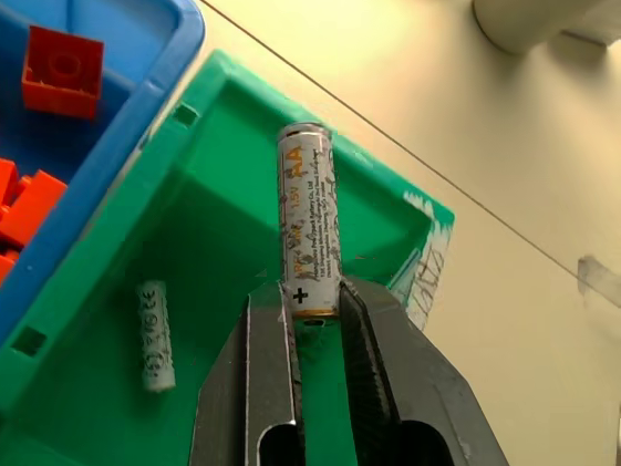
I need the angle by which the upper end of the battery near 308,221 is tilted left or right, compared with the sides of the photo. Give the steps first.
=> Ends: upper 301,122; lower 314,318
Result: 4 degrees left
